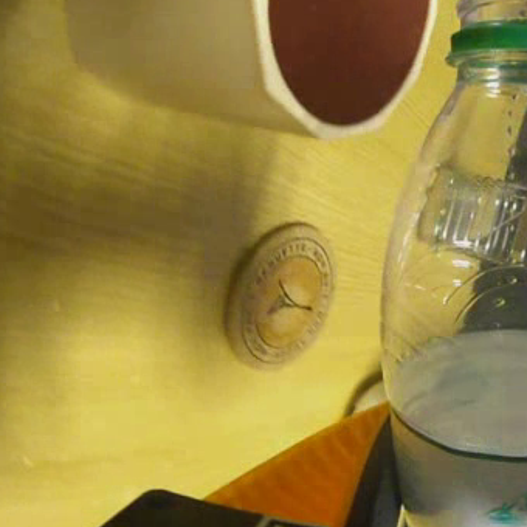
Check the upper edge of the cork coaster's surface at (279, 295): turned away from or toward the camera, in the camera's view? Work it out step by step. Normal (right, down, forward): (0.69, 0.15, -0.70)
Result: toward
